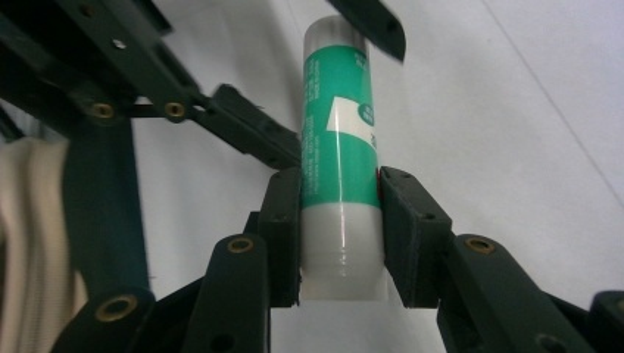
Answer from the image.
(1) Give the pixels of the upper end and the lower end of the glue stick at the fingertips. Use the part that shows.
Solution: (336, 16) and (345, 299)
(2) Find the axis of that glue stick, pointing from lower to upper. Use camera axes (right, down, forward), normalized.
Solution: (0.00, -0.94, 0.33)
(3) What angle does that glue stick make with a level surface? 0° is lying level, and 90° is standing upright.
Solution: 2 degrees
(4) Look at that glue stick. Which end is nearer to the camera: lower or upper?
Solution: the lower end
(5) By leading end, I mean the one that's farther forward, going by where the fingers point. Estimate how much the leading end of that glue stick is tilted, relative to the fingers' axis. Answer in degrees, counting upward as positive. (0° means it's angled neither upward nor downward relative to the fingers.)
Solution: 53
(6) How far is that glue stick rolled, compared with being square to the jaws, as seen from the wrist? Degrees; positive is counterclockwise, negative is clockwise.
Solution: 0
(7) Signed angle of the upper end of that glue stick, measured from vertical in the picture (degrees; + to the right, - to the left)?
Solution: -2
